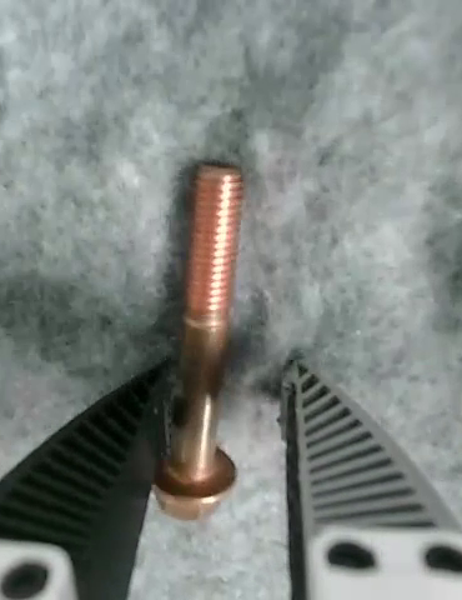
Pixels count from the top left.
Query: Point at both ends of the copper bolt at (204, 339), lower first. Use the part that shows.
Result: (190, 519) and (219, 166)
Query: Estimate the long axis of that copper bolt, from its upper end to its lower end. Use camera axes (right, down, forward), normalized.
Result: x=-0.09, y=0.93, z=0.36
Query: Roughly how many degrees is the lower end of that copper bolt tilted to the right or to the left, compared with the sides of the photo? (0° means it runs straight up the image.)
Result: to the left by 5 degrees
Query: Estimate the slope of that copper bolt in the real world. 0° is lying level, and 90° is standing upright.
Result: 4 degrees
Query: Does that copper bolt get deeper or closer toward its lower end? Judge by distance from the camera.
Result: deeper
